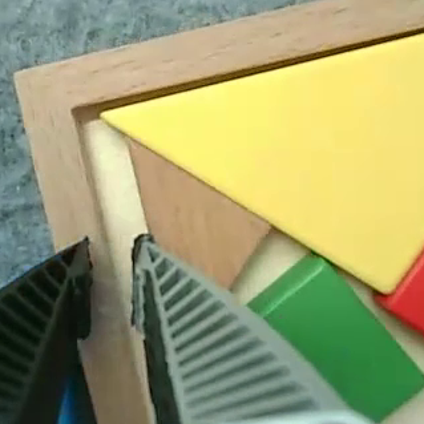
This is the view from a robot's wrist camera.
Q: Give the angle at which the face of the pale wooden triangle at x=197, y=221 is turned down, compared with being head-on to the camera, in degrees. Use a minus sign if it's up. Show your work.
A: Normal (right, down, forward): [0.09, 0.17, -0.98]
Result: 11
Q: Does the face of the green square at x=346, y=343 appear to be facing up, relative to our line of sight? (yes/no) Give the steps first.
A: Normal (right, down, forward): [0.10, 0.17, -0.98]
Result: no
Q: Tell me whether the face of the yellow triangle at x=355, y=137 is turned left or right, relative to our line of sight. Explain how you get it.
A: Normal (right, down, forward): [0.10, 0.19, -0.98]
Result: right
